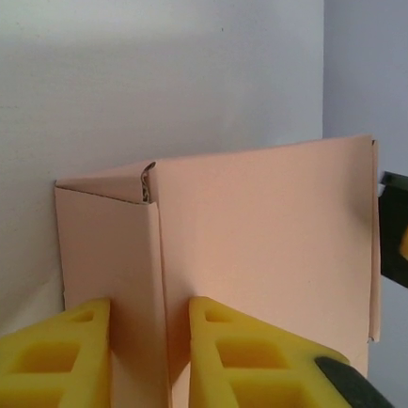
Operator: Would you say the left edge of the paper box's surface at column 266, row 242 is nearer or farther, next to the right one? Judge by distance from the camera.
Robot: Nearer.
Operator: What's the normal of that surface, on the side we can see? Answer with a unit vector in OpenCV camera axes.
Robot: (0.79, 0.06, -0.60)
